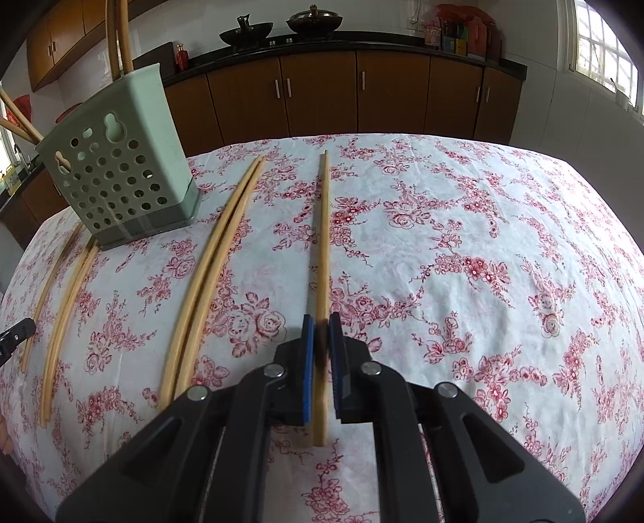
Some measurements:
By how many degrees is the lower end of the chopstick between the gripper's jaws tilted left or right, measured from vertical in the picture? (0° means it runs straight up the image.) 2° left.
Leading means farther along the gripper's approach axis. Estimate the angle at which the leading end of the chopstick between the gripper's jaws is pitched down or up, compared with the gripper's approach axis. 36° up.
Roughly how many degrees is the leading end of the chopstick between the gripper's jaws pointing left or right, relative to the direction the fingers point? 2° right.
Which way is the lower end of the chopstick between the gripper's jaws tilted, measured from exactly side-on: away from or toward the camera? Toward.
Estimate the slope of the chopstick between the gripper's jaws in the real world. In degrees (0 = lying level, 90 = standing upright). 0°.
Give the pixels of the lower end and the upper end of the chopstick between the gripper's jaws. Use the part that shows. (318, 446) and (326, 150)
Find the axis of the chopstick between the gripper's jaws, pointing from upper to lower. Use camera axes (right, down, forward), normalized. x=-0.03, y=0.77, z=-0.64
